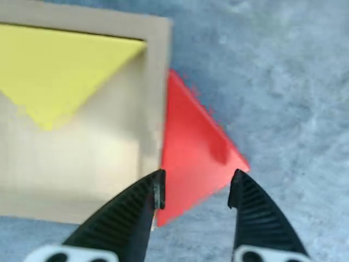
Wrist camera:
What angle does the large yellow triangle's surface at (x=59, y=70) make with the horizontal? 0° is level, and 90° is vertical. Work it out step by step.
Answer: Normal (right, down, forward): x=-0.05, y=0.41, z=-0.91
Up: x=-0.05, y=0.39, z=-0.92
Result: 1 degree
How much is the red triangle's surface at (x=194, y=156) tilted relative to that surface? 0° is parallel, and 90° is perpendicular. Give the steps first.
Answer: Normal (right, down, forward): x=-0.04, y=0.36, z=-0.93
Other normal: x=-0.05, y=0.41, z=-0.91
Result: 3 degrees
